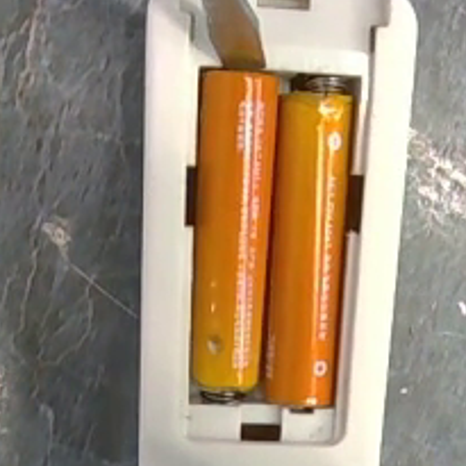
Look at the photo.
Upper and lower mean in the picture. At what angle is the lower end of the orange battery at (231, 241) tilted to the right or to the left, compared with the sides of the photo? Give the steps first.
Ends: lower (221, 399); upper (241, 71)
Result: to the left by 3°

